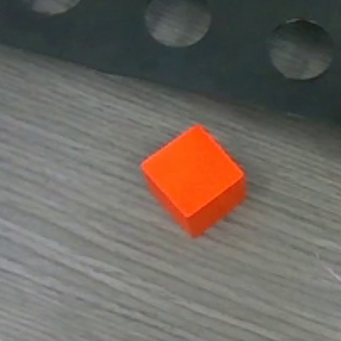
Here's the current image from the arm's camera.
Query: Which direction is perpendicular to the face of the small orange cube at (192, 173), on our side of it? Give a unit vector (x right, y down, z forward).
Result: (-0.15, -0.28, -0.95)
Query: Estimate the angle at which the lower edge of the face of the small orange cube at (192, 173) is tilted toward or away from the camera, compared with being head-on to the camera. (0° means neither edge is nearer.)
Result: 16 degrees toward
